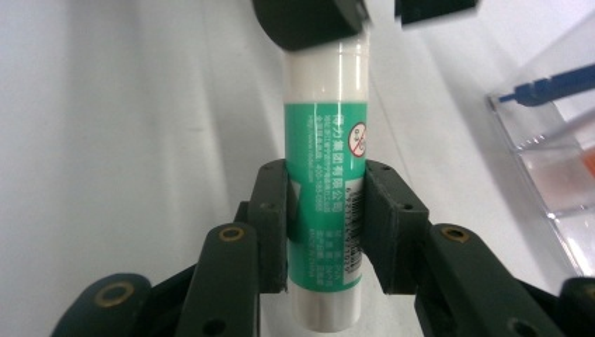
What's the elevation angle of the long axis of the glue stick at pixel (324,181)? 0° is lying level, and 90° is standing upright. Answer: 31 deg
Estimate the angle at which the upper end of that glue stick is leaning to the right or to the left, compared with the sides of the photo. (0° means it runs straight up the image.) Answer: 0 deg
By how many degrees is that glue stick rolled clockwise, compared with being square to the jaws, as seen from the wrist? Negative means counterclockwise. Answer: -2
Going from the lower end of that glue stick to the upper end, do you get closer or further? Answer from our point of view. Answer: closer
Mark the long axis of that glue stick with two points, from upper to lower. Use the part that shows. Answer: (323,35) and (325,332)
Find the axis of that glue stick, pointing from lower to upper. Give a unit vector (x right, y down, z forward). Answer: x=-0.02, y=-0.99, z=-0.15
